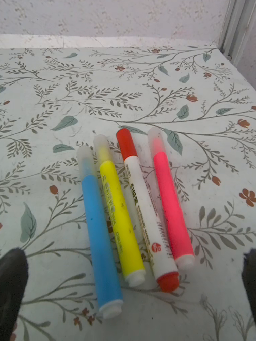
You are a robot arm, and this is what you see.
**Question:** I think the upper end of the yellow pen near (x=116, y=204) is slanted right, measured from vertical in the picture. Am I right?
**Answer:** no

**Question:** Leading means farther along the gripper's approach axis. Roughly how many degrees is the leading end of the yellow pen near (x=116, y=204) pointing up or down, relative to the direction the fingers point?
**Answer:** 17 deg up

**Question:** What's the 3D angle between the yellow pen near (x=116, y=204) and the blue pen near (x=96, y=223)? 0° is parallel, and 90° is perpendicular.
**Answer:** 2 deg

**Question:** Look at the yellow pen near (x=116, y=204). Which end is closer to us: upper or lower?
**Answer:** the lower end

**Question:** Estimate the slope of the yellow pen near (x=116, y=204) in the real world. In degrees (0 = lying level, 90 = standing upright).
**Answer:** 0 deg

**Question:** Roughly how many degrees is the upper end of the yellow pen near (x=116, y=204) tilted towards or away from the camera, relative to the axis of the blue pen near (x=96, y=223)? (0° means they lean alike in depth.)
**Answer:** 2 deg towards the camera

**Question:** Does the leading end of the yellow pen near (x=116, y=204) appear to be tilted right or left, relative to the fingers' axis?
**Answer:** left

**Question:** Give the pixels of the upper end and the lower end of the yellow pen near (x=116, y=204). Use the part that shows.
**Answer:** (x=98, y=135) and (x=137, y=285)

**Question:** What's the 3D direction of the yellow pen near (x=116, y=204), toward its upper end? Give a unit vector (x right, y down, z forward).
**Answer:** (-0.28, -0.76, 0.59)

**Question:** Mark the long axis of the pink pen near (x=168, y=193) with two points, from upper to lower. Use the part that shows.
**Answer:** (x=151, y=127) and (x=187, y=269)

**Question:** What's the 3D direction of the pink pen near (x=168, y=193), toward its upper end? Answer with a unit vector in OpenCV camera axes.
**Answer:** (-0.10, -0.77, 0.63)

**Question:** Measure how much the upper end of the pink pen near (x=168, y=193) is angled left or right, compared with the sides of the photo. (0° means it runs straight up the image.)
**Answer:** 14 deg left

